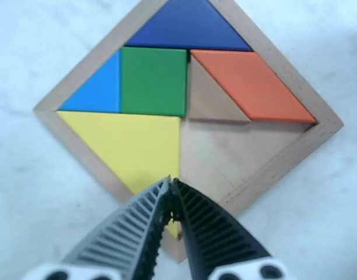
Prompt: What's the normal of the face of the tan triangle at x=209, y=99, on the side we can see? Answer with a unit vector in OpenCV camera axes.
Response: [-0.06, 0.10, -0.99]

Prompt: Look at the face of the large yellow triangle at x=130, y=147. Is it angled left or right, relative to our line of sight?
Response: left

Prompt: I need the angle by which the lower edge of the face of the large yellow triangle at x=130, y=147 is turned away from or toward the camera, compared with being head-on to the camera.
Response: 7° away from the camera

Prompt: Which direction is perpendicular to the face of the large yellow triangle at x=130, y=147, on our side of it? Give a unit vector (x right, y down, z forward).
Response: [-0.08, 0.09, -0.99]

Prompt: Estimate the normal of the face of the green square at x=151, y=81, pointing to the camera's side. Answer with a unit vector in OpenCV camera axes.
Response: [-0.08, 0.09, -0.99]

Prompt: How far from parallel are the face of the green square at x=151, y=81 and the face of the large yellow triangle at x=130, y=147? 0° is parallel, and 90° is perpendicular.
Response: 0°

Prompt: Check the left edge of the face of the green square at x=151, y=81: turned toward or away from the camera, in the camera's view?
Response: away from the camera

